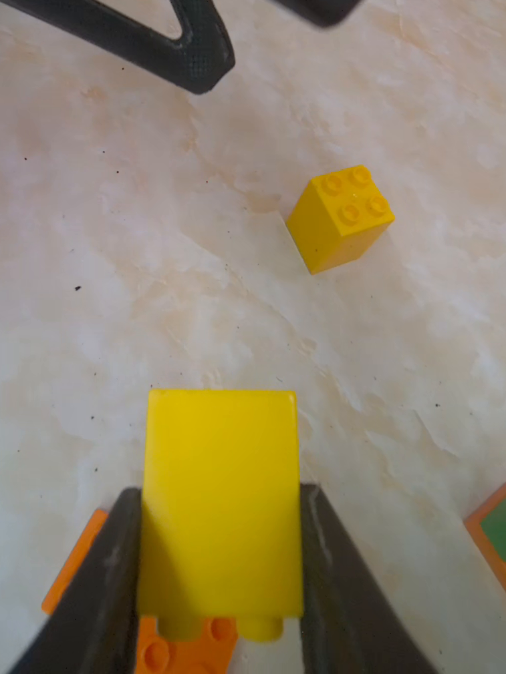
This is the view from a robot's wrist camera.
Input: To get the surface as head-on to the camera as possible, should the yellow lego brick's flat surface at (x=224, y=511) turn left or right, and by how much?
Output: Turn it 4° left.
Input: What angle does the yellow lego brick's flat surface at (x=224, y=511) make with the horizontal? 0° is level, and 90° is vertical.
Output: 10°.
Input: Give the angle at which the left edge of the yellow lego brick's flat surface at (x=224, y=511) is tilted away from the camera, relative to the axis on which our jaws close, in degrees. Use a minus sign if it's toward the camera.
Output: -3
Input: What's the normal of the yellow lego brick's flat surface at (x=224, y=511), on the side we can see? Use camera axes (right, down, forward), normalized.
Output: (0.13, -0.22, -0.97)
